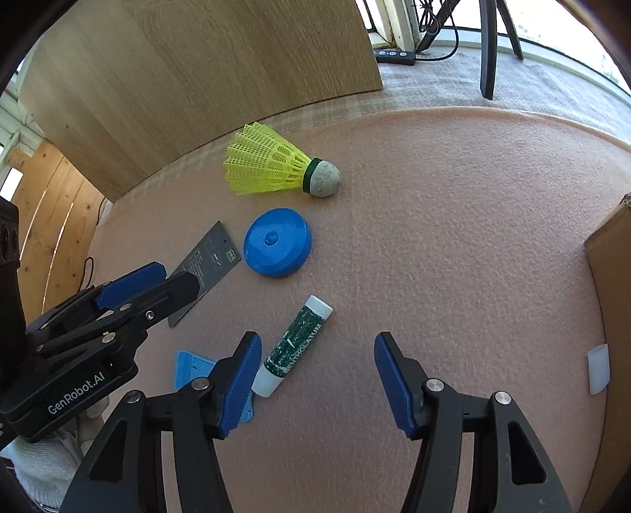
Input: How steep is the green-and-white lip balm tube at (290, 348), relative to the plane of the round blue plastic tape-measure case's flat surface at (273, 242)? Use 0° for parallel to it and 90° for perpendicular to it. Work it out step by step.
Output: Ends: lower (257, 395); upper (322, 300)
Axis, upper to lower (right, down, forward): x=-0.55, y=0.83, z=-0.07
Other normal: x=-0.34, y=-0.32, z=-0.89
Result: 1°.
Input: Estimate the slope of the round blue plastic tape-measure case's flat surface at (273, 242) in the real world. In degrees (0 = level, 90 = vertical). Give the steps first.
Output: Normal (right, down, forward): x=-0.34, y=-0.32, z=-0.89
Up: x=-0.35, y=-0.35, z=-0.87
Result: 2°.
